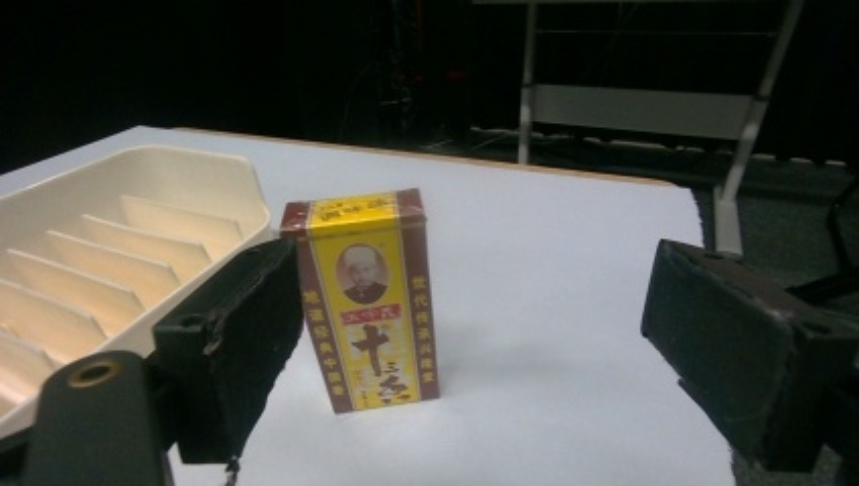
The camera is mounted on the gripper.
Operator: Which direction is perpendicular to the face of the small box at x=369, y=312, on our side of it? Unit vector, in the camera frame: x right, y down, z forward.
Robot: (0.16, 0.54, -0.82)
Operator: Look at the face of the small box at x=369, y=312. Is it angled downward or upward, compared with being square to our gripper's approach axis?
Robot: downward
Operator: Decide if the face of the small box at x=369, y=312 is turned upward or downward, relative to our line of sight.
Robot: downward
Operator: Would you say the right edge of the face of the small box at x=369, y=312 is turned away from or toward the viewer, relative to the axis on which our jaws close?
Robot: away from the viewer
